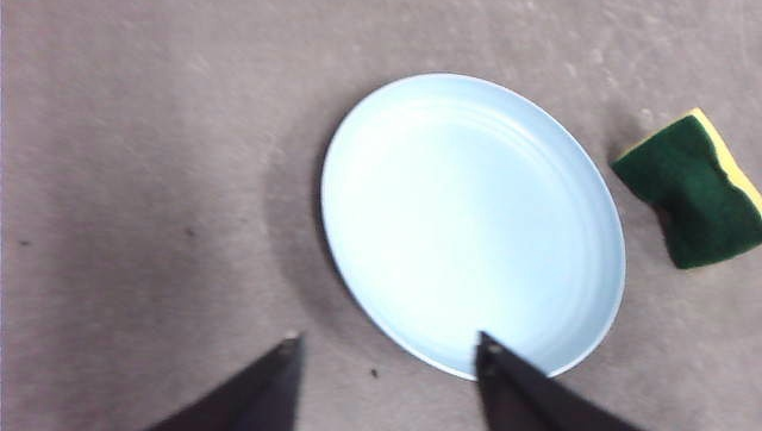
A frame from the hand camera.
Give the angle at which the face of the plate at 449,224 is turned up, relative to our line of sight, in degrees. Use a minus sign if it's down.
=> 25
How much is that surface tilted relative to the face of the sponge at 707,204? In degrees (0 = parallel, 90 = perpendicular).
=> 75 degrees.
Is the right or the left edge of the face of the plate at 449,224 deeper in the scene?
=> The right edge.
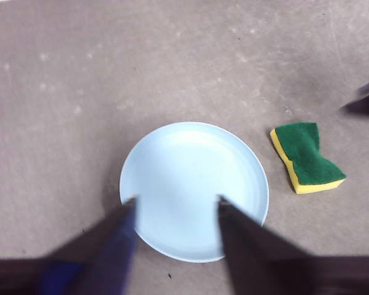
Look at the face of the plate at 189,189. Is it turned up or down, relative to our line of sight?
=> Up.
